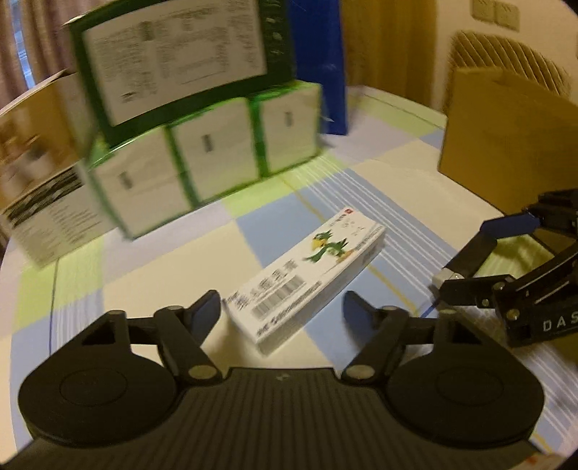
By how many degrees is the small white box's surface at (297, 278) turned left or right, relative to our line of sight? left by 3 degrees
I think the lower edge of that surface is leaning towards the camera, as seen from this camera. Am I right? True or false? true
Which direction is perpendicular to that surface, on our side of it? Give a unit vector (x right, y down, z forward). x=-0.07, y=-0.68, z=-0.73
